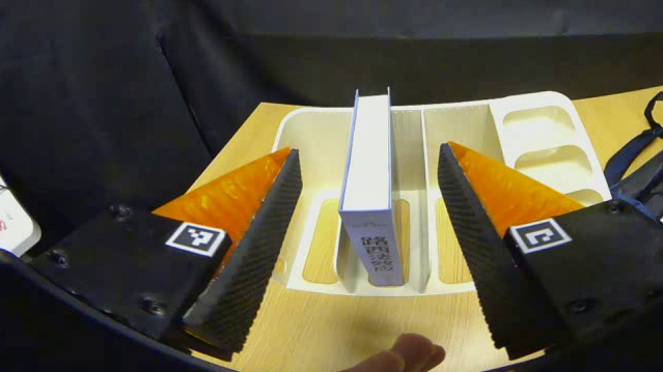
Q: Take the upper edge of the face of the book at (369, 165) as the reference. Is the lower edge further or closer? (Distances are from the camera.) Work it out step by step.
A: Normal (right, down, forward): [-0.20, -0.64, -0.74]
Result: closer
